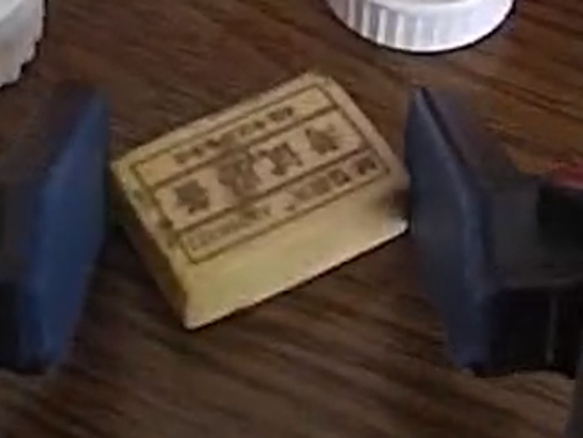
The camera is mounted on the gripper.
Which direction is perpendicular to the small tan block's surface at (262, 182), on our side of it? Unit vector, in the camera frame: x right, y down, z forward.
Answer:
[0.00, -0.55, -0.84]
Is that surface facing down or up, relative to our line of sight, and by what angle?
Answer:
Up by 35 degrees
